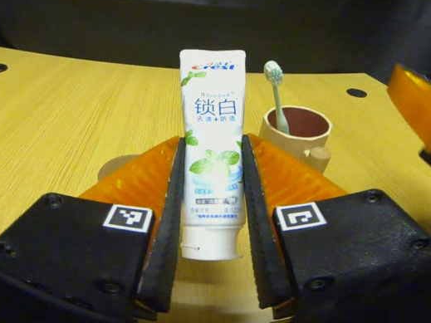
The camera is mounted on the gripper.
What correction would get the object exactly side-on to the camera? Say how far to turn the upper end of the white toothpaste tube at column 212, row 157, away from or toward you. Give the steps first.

Ends: upper column 214, row 49; lower column 210, row 261
Axis, lower to upper (right, down, forward): [0.01, -1.00, -0.07]
Result: Turn it 4 degrees away from me.

